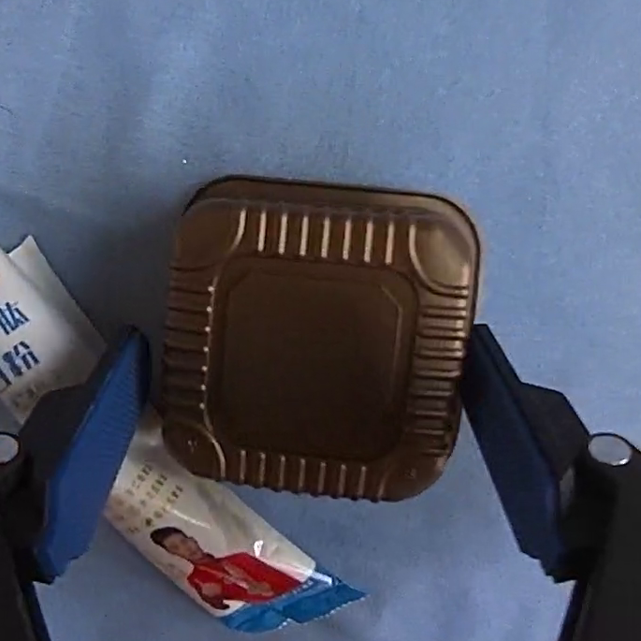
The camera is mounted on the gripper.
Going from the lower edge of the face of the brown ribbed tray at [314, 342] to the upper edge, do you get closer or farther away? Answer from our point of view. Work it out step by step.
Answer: Normal (right, down, forward): [-0.05, 0.19, -0.98]
Result: Closer
